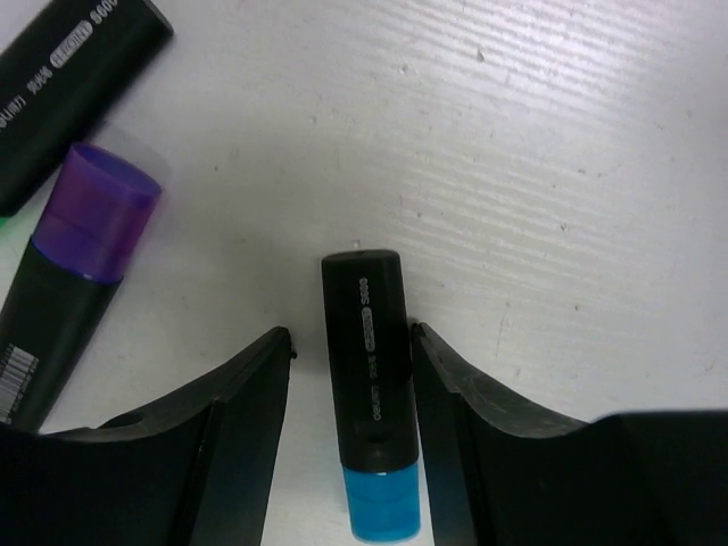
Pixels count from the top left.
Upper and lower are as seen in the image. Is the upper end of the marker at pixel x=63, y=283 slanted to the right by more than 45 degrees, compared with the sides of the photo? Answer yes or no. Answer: no
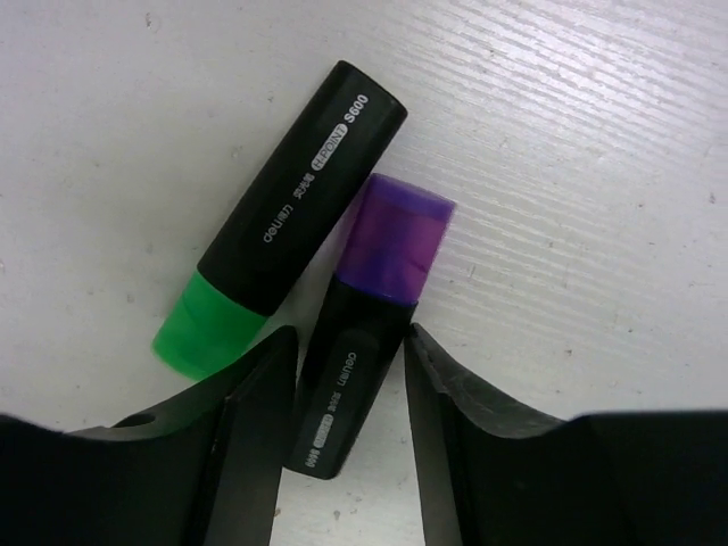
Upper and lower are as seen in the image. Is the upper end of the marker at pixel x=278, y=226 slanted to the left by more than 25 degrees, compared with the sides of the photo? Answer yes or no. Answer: no
